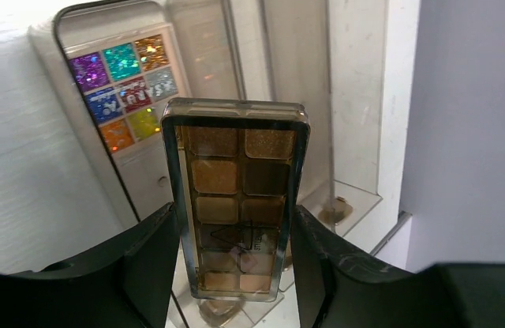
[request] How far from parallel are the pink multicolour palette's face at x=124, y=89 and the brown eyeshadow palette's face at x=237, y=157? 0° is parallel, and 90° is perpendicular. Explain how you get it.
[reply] Normal (right, down, forward): [0.68, 0.28, -0.67]
Other normal: [-0.02, 0.67, -0.74]
Result: 47°
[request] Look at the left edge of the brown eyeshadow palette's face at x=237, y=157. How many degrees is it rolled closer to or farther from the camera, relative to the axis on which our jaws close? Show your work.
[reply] Normal (right, down, forward): [-0.02, 0.67, -0.74]
Line between the fingertips: [1.00, 0.00, 0.01]
Result: farther by 1°
